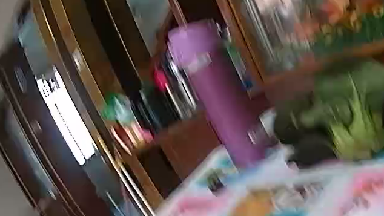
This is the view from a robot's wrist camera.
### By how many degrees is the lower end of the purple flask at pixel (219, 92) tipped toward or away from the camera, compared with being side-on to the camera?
away by 4 degrees

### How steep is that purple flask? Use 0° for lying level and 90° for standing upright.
89 degrees

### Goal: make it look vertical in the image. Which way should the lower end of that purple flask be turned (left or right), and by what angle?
turn it left by 26 degrees

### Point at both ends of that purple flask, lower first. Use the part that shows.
(256, 164) and (186, 21)

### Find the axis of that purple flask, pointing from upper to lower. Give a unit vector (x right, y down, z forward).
[0.50, 0.86, 0.06]

